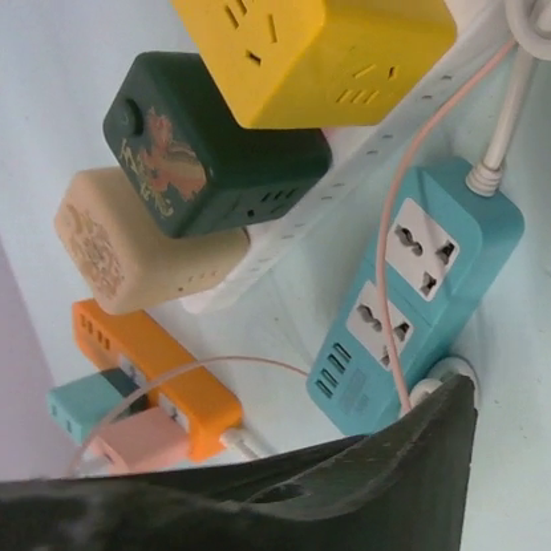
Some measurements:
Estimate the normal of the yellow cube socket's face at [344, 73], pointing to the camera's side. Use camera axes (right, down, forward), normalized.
[0.42, 0.87, -0.27]
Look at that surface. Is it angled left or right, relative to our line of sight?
Right
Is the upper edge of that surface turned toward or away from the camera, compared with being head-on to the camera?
Toward the camera
